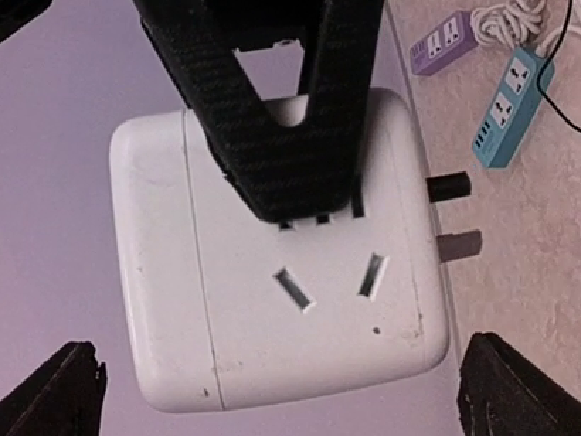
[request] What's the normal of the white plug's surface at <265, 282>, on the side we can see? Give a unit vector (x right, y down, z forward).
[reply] (0.06, -0.06, -1.00)
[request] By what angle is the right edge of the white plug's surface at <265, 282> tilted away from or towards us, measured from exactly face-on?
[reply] 1° away from us
